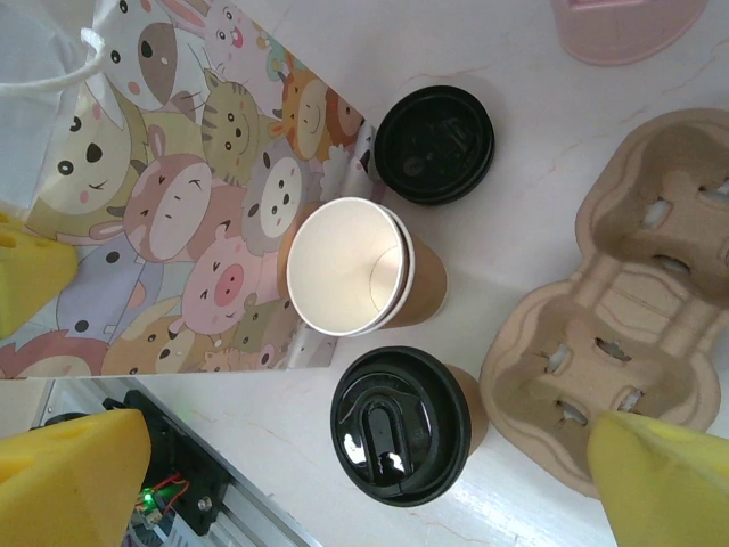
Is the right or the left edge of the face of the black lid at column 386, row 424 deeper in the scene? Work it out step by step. Normal (right, down, forward): x=-0.53, y=-0.16, z=-0.83
Result: left
